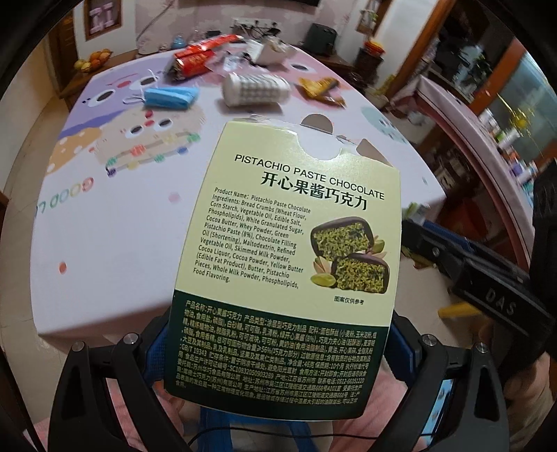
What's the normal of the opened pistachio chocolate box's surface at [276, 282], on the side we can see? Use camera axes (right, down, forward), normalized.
x=0.08, y=-0.24, z=-0.97
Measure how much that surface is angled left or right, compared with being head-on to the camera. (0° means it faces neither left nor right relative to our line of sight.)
Right by 4°
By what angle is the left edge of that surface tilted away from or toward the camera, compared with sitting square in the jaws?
Toward by 4°
